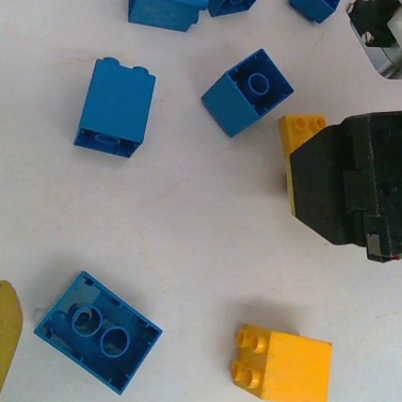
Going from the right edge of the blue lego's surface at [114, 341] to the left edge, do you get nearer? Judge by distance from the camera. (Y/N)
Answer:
Y
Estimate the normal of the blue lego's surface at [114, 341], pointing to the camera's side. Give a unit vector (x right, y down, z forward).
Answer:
[0.33, -0.23, -0.91]
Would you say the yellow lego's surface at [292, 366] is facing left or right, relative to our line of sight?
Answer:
right
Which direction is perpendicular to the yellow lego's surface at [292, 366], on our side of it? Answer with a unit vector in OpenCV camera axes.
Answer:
[0.33, -0.10, -0.94]
